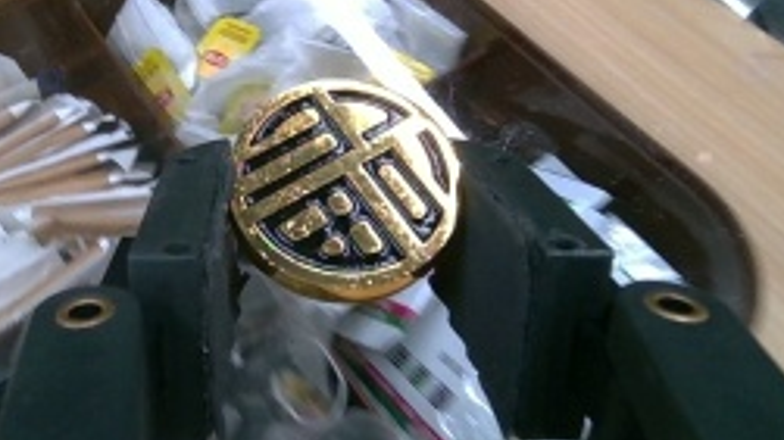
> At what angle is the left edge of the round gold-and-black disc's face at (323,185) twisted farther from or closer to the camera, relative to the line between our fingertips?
5 degrees farther from the camera
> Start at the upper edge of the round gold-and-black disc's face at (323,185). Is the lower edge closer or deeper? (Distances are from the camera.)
closer
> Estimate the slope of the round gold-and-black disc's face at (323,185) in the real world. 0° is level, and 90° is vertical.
4 degrees
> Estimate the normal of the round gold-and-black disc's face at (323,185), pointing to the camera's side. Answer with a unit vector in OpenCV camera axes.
[0.07, -0.43, -0.90]
